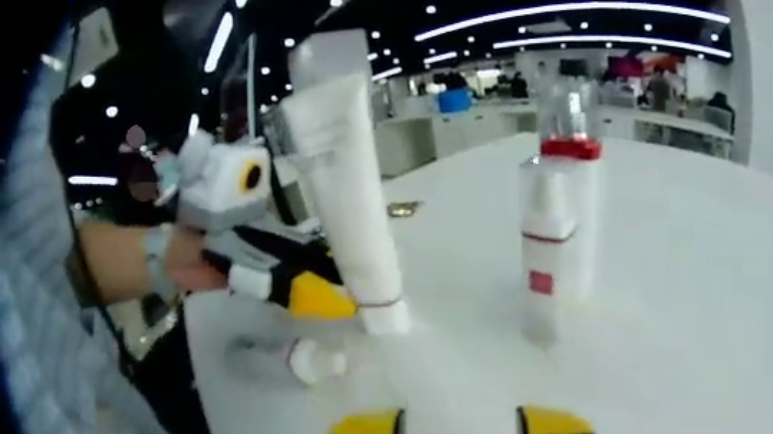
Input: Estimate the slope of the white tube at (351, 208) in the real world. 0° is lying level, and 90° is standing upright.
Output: 89 deg
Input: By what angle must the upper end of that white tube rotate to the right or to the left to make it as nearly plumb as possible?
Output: turn it left by 1 deg
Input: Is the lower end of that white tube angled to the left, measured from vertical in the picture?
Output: no
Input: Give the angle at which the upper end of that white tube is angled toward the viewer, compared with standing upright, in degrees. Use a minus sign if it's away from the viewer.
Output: 0
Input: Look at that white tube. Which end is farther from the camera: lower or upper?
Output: lower
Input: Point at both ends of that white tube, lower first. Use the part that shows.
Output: (392, 335) and (322, 80)
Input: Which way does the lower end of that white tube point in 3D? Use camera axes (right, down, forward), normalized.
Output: (0.23, 0.91, 0.34)
